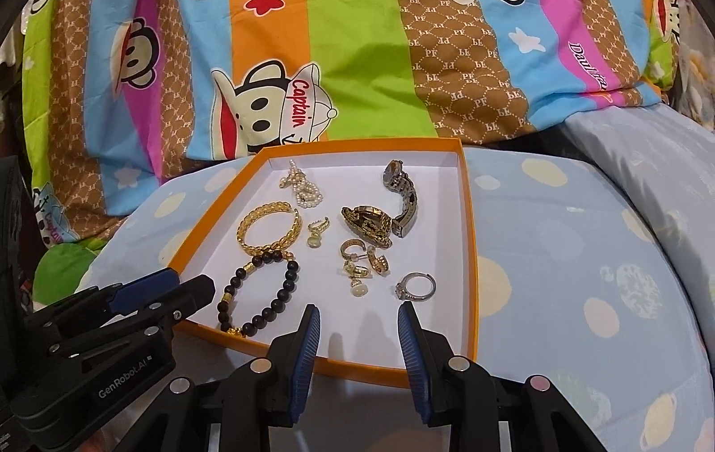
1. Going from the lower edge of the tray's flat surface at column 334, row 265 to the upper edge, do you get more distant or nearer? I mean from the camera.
More distant
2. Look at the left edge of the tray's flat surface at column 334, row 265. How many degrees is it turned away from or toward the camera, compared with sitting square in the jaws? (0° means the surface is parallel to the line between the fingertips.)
Away from the camera by 8 degrees
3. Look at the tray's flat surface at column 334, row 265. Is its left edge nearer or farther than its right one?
Farther
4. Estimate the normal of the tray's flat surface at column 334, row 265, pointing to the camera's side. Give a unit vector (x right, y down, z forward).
x=-0.14, y=-0.74, z=-0.66
